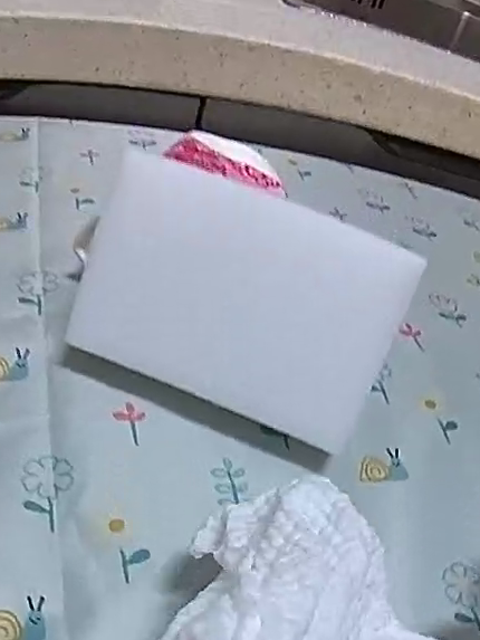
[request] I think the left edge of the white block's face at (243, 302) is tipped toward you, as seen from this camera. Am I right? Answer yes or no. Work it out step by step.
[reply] Normal (right, down, forward): [-0.20, 0.16, -0.97]
Result: No.
